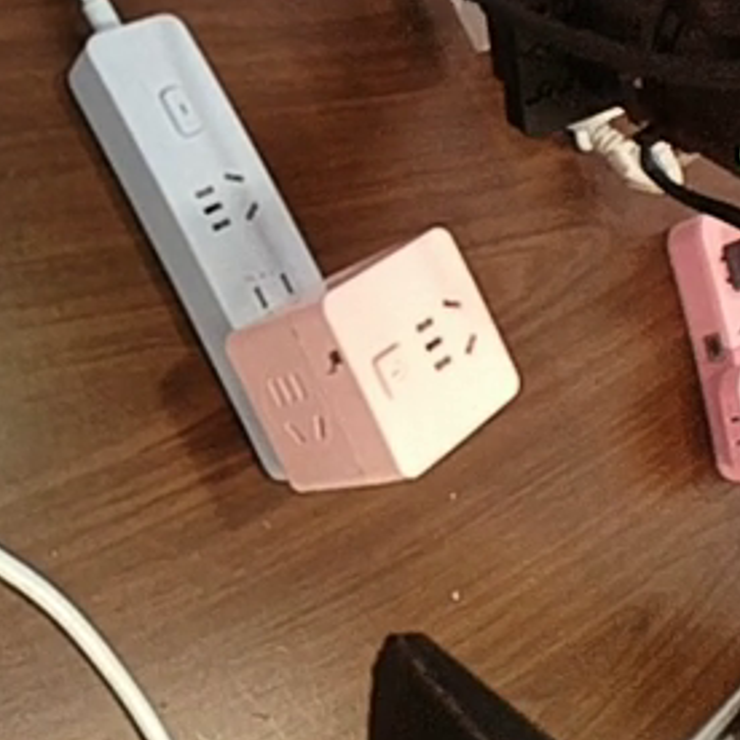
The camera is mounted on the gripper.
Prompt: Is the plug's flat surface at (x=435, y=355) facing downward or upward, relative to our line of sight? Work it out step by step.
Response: Normal (right, down, forward): [0.61, -0.16, -0.78]
Result: Up.

